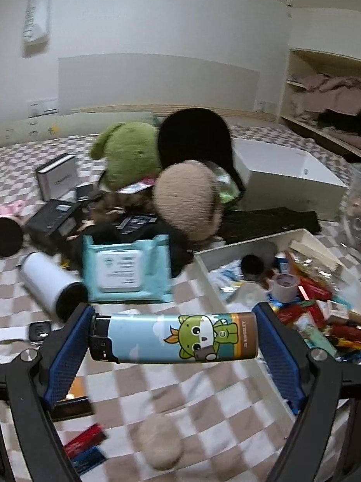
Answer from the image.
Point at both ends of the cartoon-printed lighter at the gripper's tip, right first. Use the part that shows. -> x=257, y=335 and x=89, y=337
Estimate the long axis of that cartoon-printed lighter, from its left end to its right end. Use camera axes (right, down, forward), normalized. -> [1.00, -0.01, 0.04]
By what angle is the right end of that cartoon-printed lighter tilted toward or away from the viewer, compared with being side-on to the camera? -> Away from the viewer by 1°.
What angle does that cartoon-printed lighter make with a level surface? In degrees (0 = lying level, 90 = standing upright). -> 3°.
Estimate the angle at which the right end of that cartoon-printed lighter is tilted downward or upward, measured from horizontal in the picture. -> Upward by 1°.
